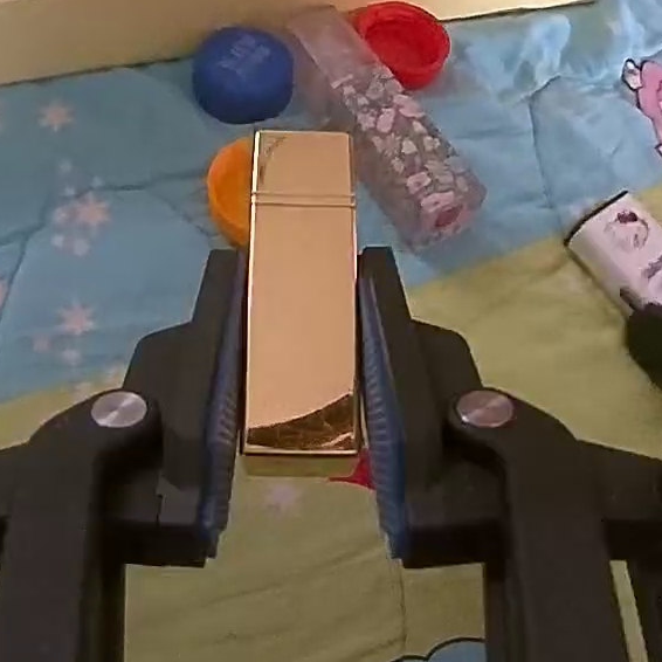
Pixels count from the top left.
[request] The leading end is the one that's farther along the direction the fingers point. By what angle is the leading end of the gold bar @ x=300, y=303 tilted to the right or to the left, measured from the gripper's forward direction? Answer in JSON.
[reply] {"direction": "left", "degrees": 1}
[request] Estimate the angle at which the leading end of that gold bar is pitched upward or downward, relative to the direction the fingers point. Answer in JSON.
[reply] {"direction": "up", "degrees": 37}
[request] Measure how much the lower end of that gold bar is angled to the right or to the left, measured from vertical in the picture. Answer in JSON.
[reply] {"direction": "none", "degrees": 0}
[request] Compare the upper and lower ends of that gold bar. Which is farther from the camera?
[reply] Upper
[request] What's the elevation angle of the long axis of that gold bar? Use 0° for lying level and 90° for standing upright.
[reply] 7°
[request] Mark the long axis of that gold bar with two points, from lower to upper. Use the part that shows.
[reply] x=302, y=474 and x=299, y=130
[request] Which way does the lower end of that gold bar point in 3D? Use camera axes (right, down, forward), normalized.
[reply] [0.03, 0.95, -0.31]
